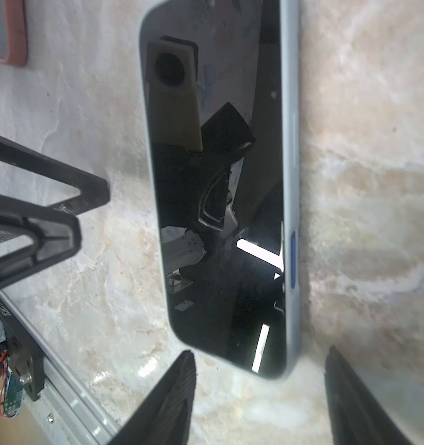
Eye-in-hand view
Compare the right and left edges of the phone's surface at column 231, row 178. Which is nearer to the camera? The right edge
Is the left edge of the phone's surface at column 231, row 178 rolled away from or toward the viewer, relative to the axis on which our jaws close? Away from the viewer
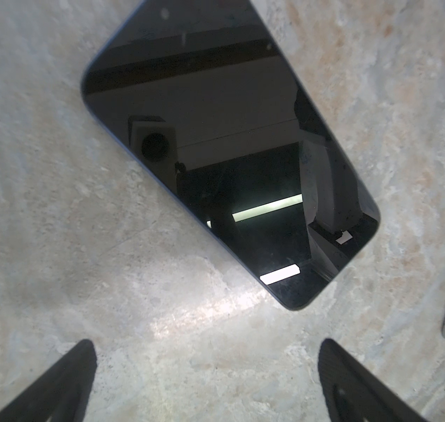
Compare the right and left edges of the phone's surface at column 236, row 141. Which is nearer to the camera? The left edge
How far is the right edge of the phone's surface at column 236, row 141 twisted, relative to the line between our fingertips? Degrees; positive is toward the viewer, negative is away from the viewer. -12
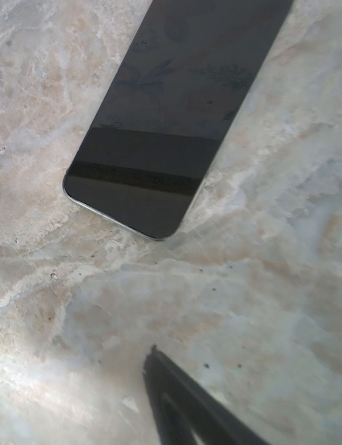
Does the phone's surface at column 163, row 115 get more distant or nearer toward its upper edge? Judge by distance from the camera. More distant
